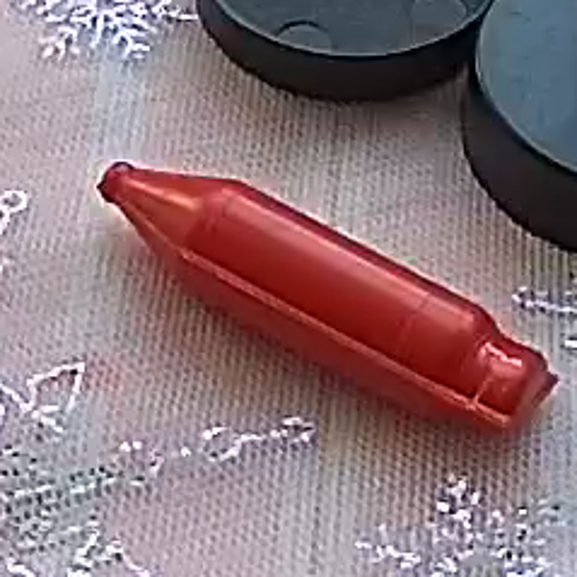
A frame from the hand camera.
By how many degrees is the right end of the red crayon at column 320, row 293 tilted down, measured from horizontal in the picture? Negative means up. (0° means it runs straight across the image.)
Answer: 28
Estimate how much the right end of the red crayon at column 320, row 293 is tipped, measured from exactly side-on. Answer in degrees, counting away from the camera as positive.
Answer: -18
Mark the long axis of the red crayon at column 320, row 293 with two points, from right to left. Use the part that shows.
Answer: column 541, row 407 and column 101, row 176
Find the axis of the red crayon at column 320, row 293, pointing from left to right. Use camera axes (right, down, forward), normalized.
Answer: [0.83, 0.44, -0.33]
